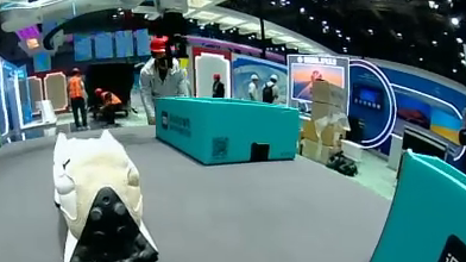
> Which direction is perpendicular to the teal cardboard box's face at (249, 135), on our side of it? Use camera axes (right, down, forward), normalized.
(0.57, 0.15, -0.81)
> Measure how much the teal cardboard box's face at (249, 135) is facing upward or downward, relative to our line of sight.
Downward by 12 degrees
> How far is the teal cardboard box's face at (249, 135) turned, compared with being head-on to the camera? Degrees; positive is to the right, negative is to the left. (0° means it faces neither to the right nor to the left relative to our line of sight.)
38
